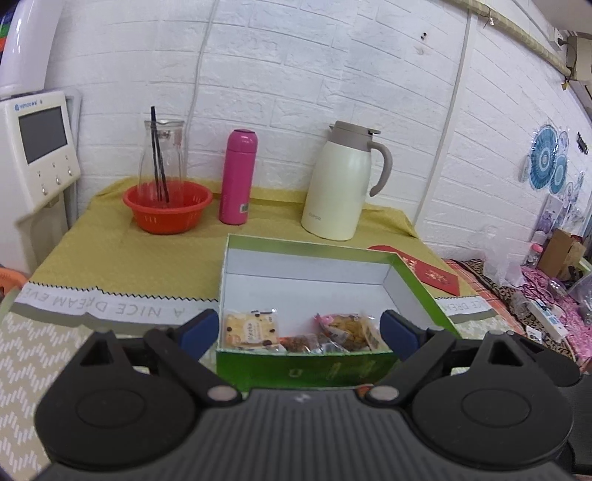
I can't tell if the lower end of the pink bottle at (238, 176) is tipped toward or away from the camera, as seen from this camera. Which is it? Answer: away from the camera
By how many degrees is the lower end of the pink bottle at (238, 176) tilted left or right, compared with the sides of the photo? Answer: left by 7 degrees
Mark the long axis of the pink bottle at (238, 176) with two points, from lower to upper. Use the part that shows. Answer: (232, 225) and (245, 129)
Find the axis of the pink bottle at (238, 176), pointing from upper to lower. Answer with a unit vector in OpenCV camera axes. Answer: x=-0.18, y=0.89, z=0.41
